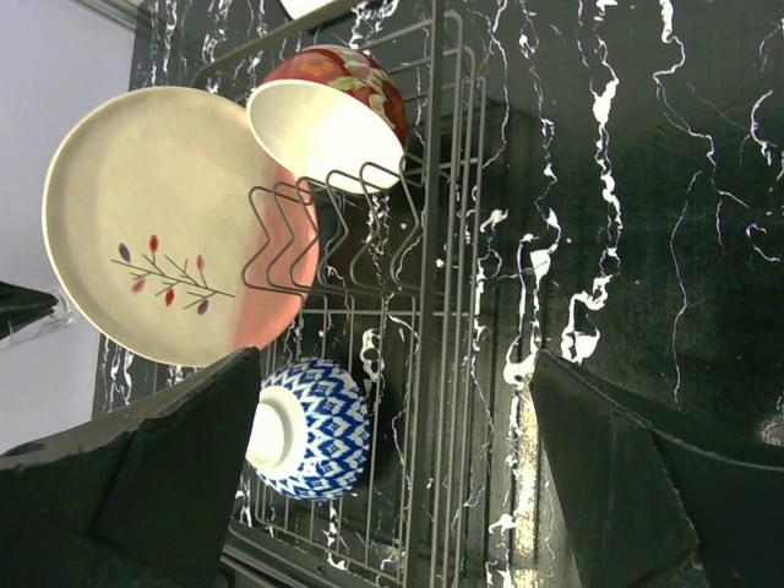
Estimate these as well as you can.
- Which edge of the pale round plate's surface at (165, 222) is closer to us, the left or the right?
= Left
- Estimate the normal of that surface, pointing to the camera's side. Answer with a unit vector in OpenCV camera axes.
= x=0.72, y=0.01, z=-0.70
